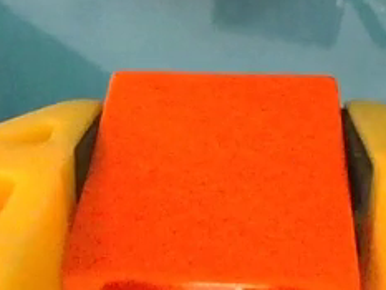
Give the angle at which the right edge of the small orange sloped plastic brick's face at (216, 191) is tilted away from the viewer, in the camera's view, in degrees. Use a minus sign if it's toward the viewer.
-1
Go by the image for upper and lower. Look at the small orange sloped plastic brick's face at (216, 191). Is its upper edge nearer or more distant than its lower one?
More distant.
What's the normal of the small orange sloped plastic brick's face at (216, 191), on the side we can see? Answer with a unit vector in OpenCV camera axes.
[-0.04, -0.57, -0.82]
